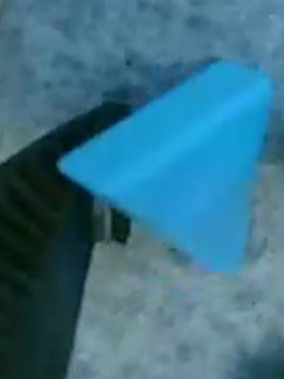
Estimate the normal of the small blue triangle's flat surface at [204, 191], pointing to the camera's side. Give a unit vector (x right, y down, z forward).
(0.58, 0.53, -0.62)
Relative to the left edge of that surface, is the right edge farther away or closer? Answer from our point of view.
Farther away.
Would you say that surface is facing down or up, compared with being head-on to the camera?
Down.
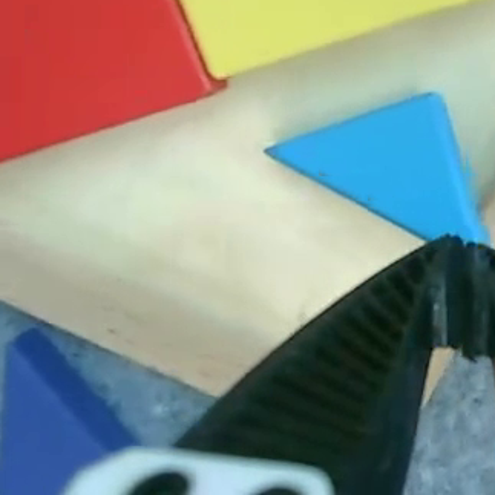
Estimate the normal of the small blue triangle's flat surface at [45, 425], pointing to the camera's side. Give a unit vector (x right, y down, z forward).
(-0.32, 0.36, -0.87)
